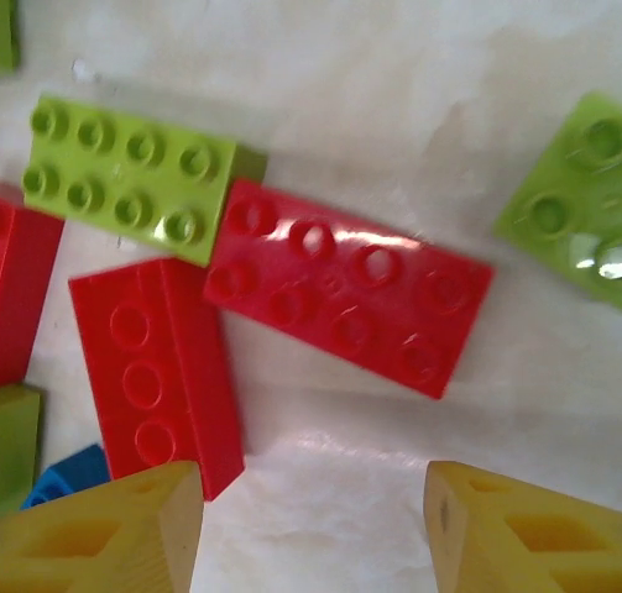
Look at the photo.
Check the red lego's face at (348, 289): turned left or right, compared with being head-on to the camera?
Left.

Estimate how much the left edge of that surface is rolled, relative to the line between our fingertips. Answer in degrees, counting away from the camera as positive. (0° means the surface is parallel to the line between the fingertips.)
18

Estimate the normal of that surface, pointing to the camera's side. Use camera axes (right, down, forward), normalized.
(-0.31, 0.05, -0.95)

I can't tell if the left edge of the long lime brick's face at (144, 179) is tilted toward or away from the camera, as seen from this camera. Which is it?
Away.

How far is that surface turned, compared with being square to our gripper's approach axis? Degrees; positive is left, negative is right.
20

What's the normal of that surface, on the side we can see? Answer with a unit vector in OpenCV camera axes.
(-0.33, 0.08, -0.94)

